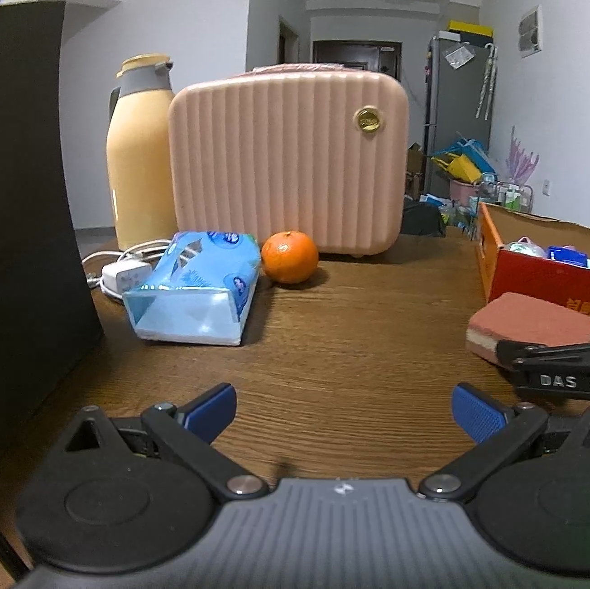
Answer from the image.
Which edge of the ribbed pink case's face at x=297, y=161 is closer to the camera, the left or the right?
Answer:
Right.
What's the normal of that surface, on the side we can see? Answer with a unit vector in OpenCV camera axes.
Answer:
(-0.19, 0.48, -0.86)
